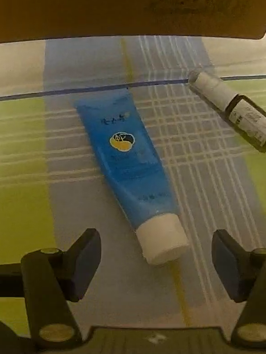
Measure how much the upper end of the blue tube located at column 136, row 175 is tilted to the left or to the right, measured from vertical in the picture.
Left by 23 degrees
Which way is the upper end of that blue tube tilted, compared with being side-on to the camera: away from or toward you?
Away
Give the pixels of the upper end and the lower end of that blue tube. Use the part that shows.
column 100, row 91 and column 172, row 259
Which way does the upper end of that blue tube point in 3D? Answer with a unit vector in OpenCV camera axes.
x=-0.33, y=-0.79, z=0.51
